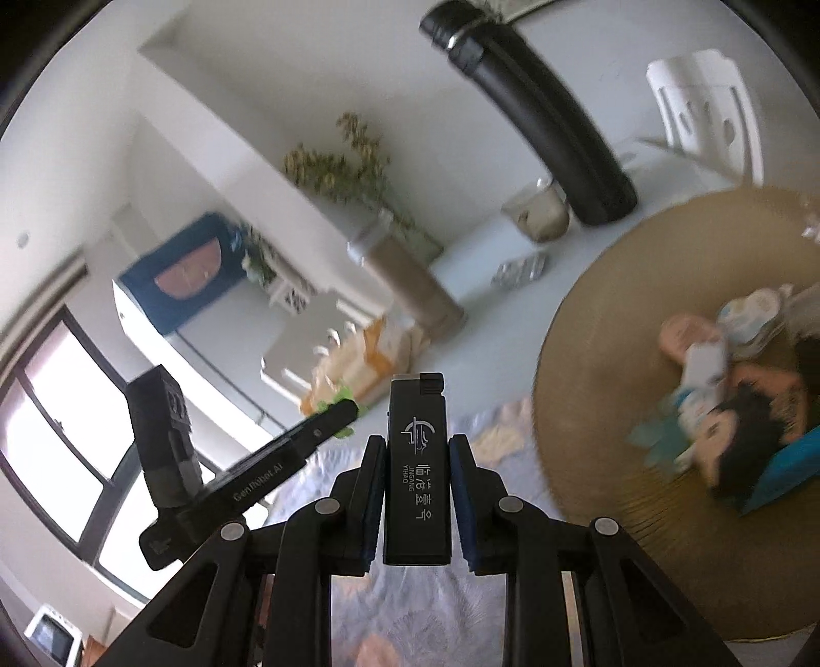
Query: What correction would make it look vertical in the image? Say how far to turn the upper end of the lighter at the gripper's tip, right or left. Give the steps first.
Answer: Ends: upper (414, 372); lower (418, 566)
Result: turn it 1° right
